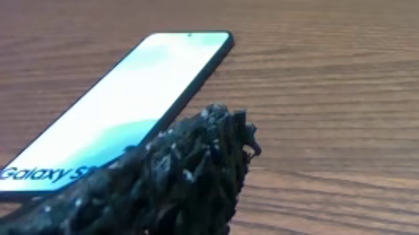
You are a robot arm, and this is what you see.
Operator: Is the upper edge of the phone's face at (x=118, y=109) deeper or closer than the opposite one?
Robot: Deeper.
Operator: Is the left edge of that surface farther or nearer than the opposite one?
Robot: Farther.
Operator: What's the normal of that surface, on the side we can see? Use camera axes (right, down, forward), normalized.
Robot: [-0.31, -0.75, -0.59]
